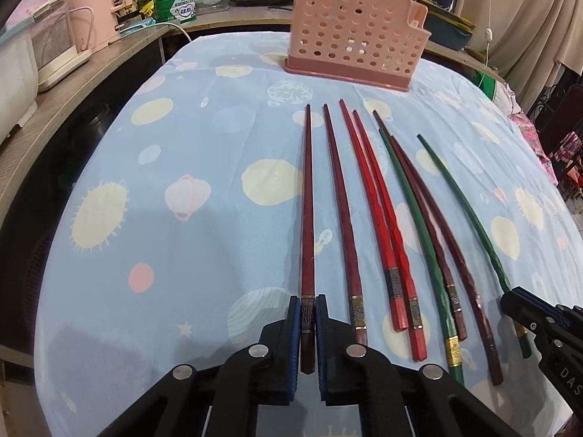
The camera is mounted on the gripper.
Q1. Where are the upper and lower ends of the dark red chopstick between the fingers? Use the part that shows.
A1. (307, 104) and (307, 374)

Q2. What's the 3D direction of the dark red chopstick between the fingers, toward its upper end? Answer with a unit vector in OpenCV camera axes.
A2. x=0.04, y=-0.81, z=0.59

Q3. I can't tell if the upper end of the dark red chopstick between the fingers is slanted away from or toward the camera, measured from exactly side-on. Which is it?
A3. Away

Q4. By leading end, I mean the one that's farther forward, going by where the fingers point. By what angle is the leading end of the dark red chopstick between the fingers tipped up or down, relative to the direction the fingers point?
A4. 43 degrees up

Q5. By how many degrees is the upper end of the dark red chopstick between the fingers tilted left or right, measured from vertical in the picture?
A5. 0 degrees

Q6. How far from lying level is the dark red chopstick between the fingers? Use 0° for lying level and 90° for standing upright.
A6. 3 degrees

